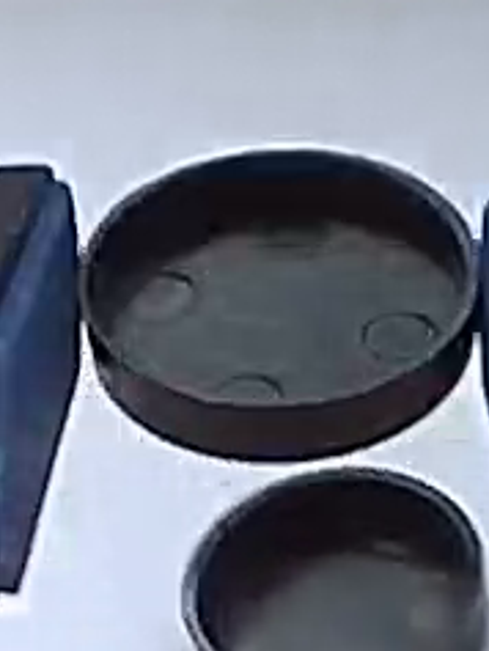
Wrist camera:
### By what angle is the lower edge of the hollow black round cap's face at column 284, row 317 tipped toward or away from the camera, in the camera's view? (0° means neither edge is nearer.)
Toward by 45°.

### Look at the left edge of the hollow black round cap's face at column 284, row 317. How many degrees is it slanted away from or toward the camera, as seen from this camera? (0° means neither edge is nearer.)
Away by 2°.

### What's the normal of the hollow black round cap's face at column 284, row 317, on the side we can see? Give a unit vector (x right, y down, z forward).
[-0.03, -0.70, -0.71]

